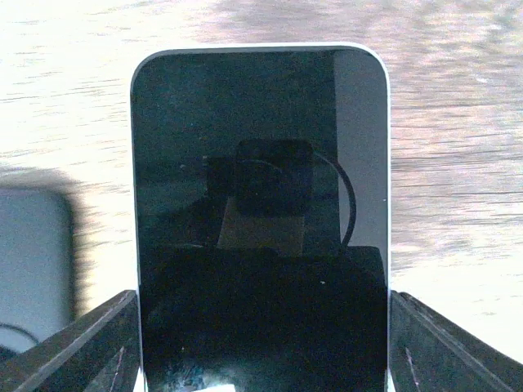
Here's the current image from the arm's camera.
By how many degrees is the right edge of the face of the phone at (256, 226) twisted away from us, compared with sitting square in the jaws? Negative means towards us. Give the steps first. Normal (right, down, forward): x=0.00, y=0.04, z=-1.00
Line between the fingertips: x=1.00, y=0.00, z=-0.01
Result: 0
